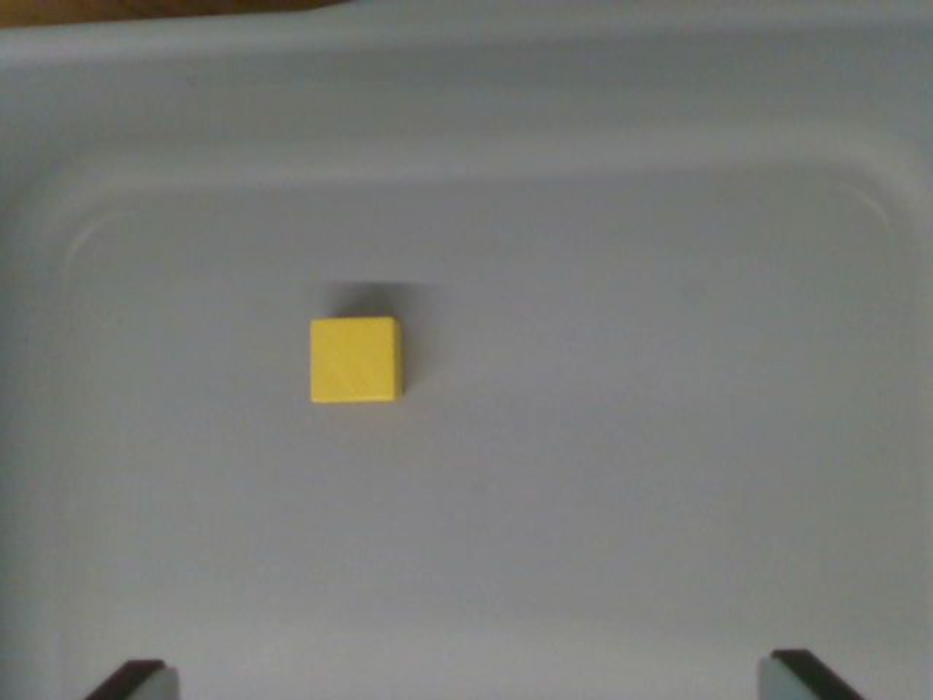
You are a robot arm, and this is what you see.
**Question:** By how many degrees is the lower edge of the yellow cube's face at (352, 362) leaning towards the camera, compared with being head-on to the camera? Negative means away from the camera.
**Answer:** 0

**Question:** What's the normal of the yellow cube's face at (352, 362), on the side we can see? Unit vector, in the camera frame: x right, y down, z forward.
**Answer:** [-0.02, -0.02, -1.00]

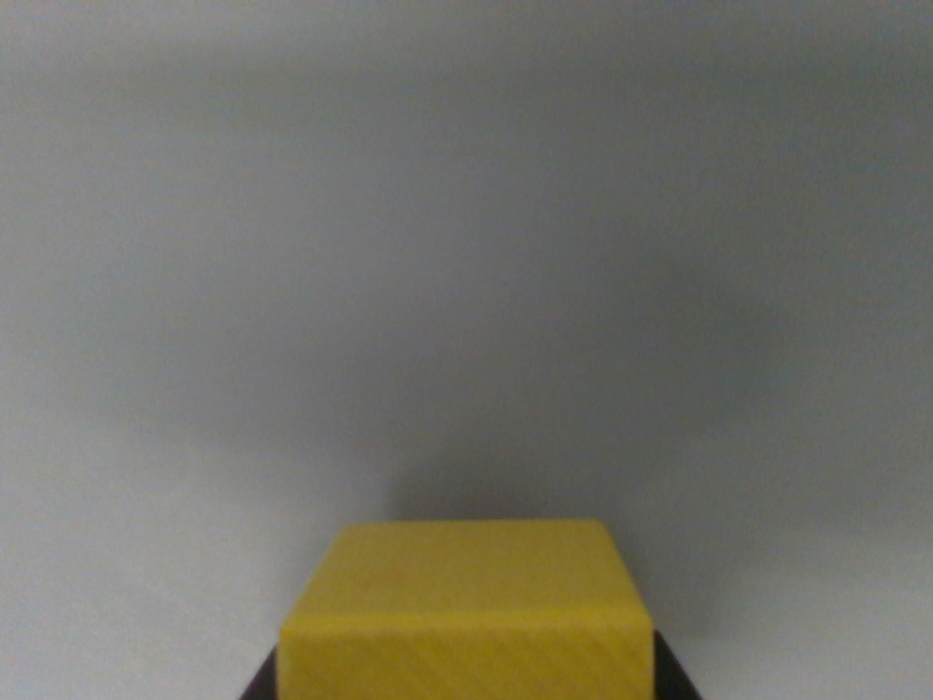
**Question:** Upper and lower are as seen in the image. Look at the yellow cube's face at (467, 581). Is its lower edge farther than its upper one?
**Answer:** No.

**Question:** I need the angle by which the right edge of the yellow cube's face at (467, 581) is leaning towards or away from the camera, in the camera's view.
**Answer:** Towards by 1°.

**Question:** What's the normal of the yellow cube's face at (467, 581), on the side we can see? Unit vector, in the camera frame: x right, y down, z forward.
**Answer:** [-0.01, -1.00, -0.09]

